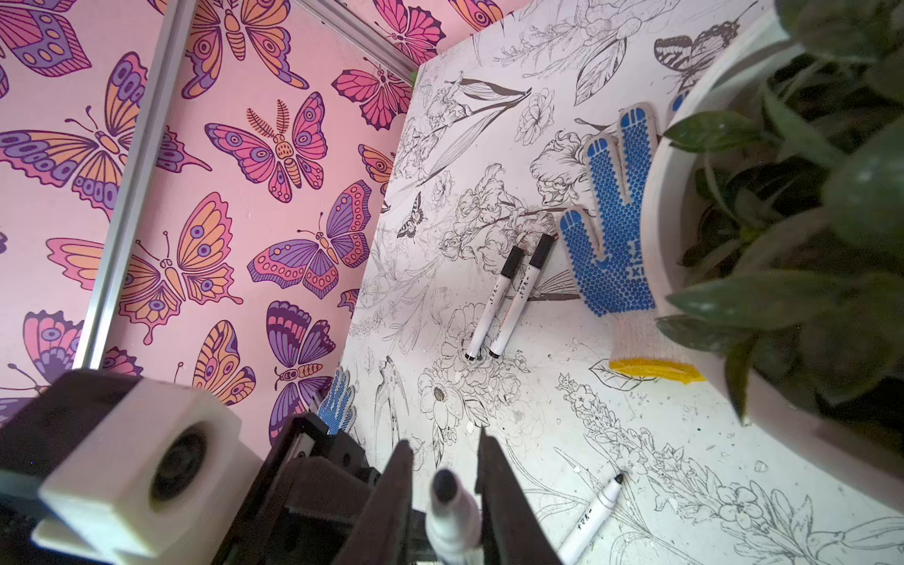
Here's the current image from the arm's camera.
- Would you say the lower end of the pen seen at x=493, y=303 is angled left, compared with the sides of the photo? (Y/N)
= Y
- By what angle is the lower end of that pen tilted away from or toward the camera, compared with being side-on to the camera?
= 11 degrees away from the camera
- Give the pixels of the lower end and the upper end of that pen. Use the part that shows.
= x=468, y=359 and x=519, y=247
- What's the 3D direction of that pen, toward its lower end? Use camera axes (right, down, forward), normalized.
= x=-0.40, y=0.90, z=0.19
